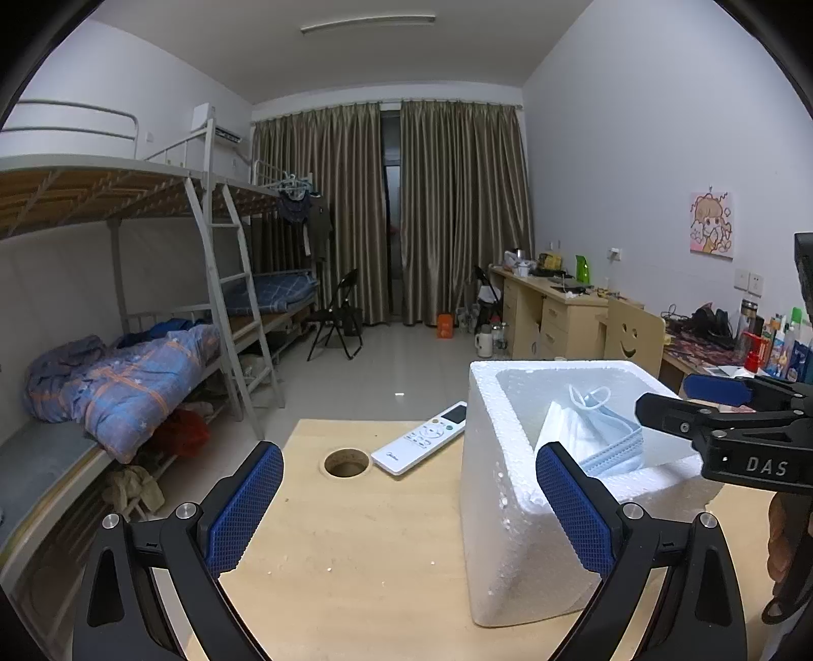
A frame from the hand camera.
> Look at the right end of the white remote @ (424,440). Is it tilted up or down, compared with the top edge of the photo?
Up.
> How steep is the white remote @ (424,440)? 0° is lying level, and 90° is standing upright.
0°.
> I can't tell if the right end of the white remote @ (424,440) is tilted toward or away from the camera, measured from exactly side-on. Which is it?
Away.
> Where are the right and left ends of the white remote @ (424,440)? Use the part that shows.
(469,409) and (378,470)
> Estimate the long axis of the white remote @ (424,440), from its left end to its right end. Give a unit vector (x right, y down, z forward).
[0.70, -0.22, 0.68]
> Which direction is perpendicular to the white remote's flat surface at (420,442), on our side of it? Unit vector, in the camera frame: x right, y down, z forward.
[-0.01, -0.95, -0.31]
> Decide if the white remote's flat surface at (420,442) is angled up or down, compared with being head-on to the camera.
Up.
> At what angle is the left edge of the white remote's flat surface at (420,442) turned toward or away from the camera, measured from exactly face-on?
Toward by 1°.
